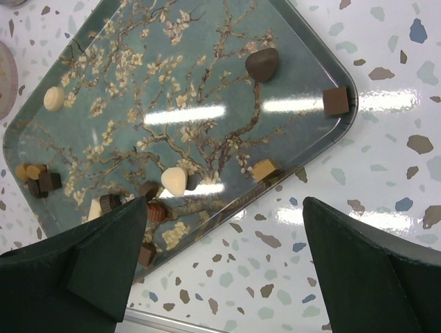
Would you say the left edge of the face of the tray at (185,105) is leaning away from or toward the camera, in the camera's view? Away from the camera.
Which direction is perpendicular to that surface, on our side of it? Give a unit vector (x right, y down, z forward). x=-0.37, y=0.07, z=-0.92
